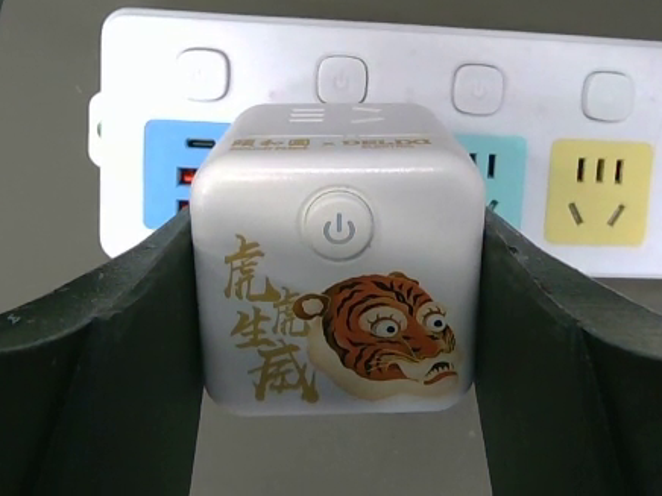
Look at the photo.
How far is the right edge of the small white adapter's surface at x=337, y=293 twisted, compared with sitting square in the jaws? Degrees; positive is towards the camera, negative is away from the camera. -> -2
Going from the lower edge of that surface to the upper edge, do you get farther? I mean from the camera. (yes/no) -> No.
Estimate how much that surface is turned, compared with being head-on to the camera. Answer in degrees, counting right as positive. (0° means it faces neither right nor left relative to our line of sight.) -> 1
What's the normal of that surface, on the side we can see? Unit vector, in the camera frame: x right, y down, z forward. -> (0.01, 0.31, -0.95)
